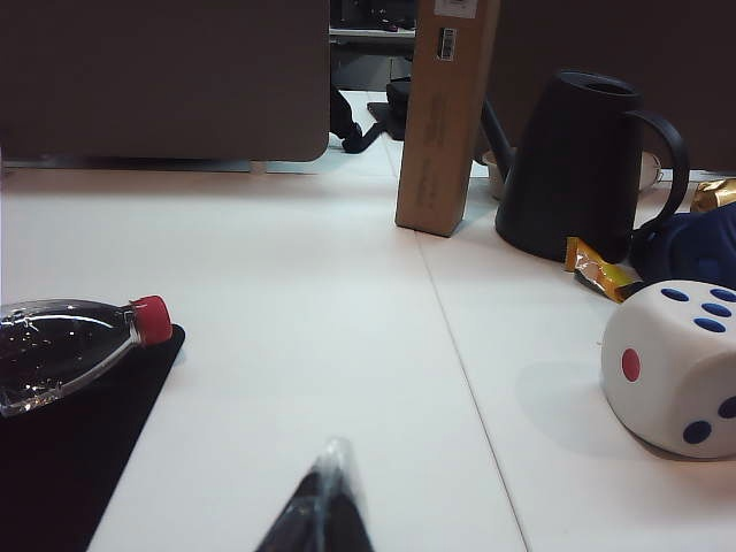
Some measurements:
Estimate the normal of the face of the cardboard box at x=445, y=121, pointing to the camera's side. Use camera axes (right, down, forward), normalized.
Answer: (-0.39, 0.44, -0.81)
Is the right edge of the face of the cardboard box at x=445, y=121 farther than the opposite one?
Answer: Nope
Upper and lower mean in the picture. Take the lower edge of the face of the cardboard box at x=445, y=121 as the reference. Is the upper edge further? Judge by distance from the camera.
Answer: Nope
